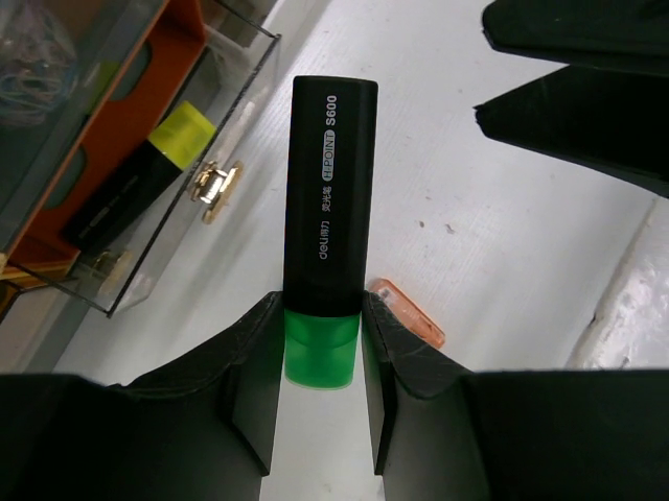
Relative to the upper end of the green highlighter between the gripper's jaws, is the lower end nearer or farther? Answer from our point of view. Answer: Farther
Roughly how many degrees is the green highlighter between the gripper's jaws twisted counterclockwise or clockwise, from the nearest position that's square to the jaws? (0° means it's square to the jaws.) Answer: 4 degrees clockwise
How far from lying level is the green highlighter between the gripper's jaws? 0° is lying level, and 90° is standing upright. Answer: 19 degrees
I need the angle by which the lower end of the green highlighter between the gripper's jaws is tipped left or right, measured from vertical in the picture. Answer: 3 degrees left
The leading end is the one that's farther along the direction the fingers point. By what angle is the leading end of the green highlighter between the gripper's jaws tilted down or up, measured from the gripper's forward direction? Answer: 59 degrees up
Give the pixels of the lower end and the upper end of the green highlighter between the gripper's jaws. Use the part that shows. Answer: <318, 388> and <334, 77>
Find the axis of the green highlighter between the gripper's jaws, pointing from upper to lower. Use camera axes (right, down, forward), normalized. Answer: x=-0.05, y=0.94, z=0.33
